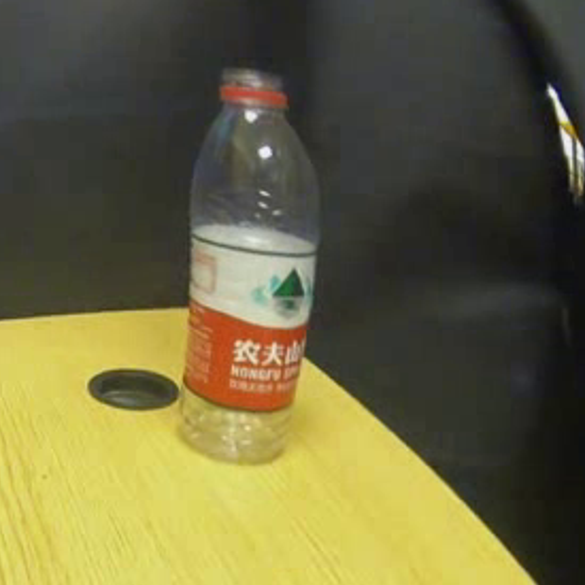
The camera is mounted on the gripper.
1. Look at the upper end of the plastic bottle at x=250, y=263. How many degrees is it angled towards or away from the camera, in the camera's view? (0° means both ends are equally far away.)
towards by 6 deg
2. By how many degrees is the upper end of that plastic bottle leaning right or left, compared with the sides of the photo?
right by 2 deg
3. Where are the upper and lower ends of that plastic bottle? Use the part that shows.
x=243, y=70 and x=227, y=460
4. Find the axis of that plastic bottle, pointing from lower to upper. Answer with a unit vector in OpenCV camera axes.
x=0.14, y=-0.98, z=-0.13
